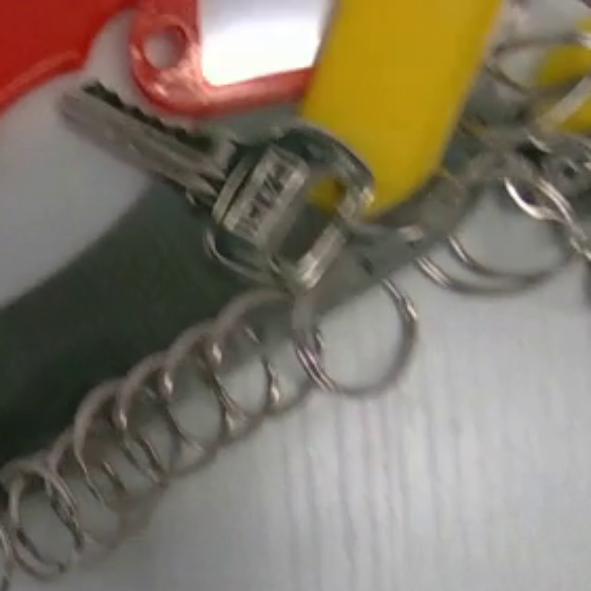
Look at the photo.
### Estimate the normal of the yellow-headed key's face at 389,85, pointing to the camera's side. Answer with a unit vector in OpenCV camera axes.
[-0.04, 0.02, -1.00]

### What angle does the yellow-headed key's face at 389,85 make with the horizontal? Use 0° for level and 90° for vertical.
17 deg

